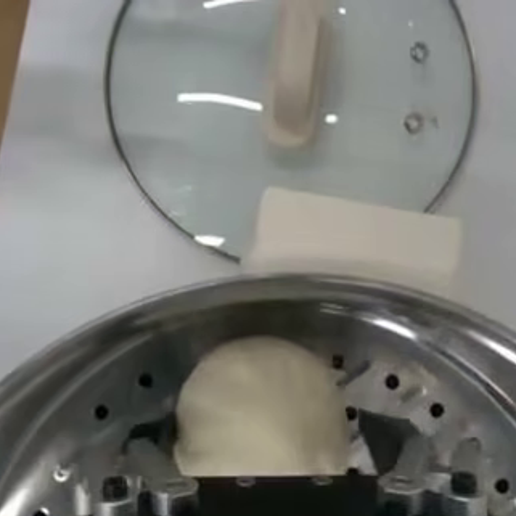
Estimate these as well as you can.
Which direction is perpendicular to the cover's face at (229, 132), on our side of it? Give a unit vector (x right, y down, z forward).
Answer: [0.00, -0.16, -0.99]
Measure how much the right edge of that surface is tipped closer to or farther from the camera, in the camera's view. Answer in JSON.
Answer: {"direction": "closer", "degrees": 3}
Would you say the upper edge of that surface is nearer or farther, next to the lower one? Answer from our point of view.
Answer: Farther.
